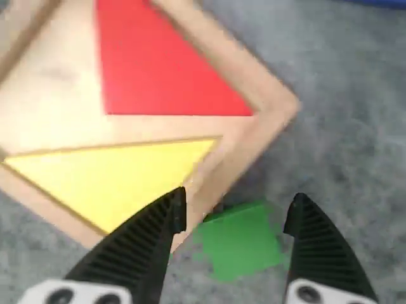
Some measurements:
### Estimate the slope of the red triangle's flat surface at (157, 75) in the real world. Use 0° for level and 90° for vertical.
1°

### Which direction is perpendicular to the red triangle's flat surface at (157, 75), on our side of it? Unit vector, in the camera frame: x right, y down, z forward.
(0.06, 0.16, -0.98)

